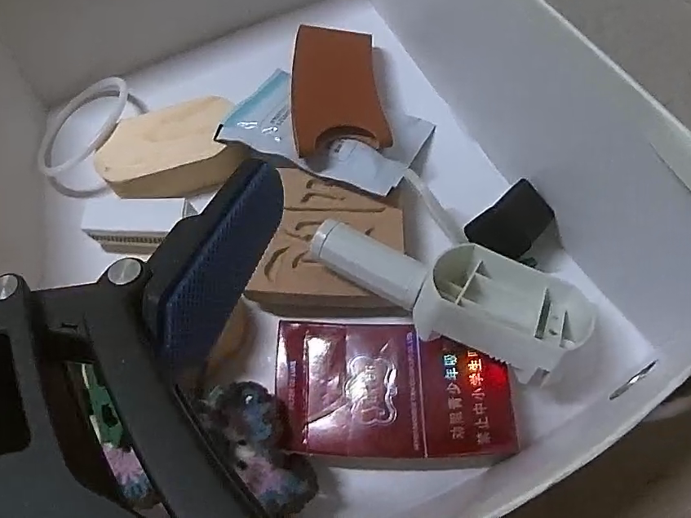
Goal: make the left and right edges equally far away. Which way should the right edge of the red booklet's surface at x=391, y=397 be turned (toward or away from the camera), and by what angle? Turn it 8 deg away from the camera
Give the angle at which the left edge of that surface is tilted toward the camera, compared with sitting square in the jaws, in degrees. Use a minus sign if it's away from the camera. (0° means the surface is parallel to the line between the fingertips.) 2
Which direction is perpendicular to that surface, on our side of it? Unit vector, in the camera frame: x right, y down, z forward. x=-0.20, y=-0.38, z=-0.91
